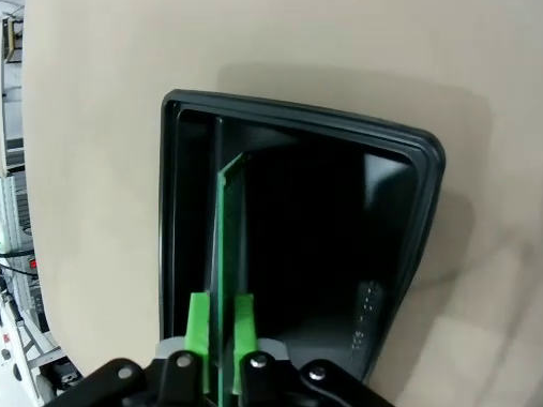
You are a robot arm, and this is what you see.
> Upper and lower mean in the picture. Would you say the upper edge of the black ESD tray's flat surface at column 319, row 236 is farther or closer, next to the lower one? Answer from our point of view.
Closer
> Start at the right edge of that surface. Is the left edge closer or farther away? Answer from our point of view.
Farther away
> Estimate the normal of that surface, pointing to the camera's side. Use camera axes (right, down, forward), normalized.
[-0.63, 0.14, -0.76]
